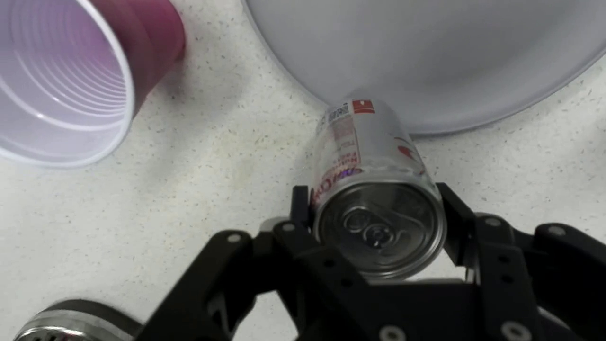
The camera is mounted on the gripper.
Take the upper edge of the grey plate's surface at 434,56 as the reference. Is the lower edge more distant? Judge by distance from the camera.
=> Yes
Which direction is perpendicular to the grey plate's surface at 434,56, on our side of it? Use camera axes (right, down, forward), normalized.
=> [-0.05, 0.52, -0.86]
